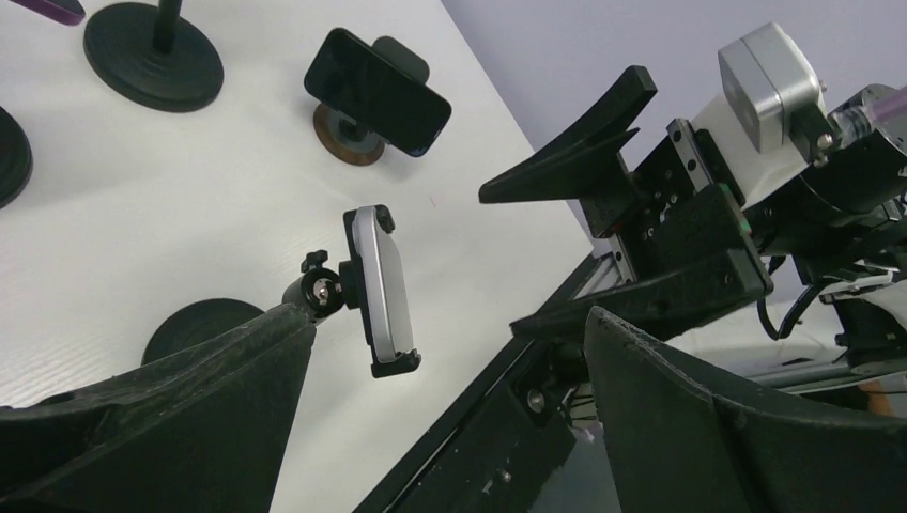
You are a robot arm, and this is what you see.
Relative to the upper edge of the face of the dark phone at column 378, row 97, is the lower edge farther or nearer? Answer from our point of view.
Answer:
Farther
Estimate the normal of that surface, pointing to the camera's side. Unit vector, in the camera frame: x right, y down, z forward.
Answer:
[0.21, 0.49, -0.85]
